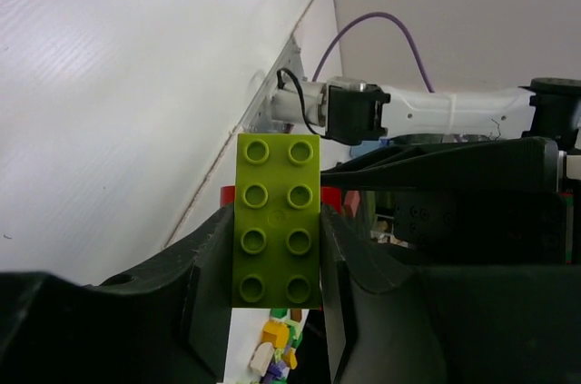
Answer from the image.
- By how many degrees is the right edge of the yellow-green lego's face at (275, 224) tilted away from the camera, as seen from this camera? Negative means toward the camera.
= 0
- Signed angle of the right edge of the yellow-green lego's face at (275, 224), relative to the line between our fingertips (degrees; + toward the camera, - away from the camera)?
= -2
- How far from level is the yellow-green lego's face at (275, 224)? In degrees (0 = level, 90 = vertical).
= 68 degrees.
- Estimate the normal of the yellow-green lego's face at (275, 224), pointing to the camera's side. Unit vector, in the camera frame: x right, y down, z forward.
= (0.03, -0.11, -0.99)
